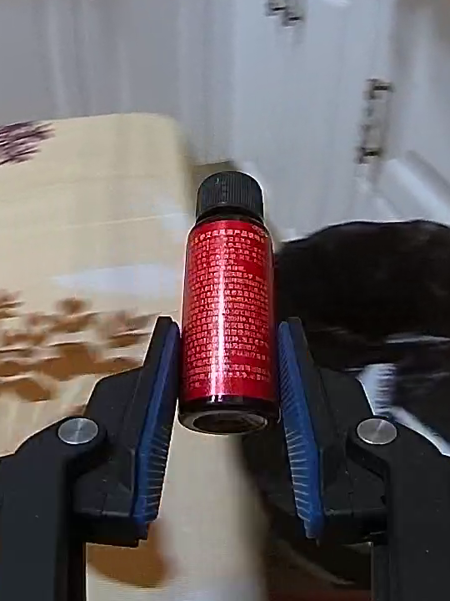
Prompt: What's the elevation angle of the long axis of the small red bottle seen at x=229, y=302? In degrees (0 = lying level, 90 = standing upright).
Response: 9 deg.

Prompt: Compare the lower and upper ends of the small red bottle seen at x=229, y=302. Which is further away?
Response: Upper.

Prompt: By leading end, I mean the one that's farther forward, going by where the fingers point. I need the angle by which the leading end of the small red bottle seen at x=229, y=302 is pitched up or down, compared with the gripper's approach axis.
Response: 30 deg up.

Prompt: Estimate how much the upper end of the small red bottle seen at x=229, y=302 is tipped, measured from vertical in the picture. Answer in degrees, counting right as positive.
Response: 0

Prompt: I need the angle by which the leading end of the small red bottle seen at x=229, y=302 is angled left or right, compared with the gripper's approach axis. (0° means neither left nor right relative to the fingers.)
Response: 0 deg.

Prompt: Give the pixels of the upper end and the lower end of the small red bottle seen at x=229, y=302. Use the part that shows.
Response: x=228, y=170 and x=230, y=434

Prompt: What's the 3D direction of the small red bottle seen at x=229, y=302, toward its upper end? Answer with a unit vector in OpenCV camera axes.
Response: [0.00, -0.83, 0.56]

